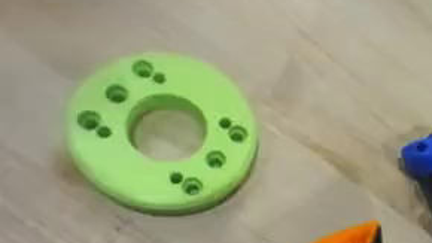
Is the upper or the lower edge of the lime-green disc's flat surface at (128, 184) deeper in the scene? upper
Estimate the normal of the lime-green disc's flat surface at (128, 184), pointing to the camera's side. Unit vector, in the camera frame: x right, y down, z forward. x=0.04, y=-0.34, z=-0.94
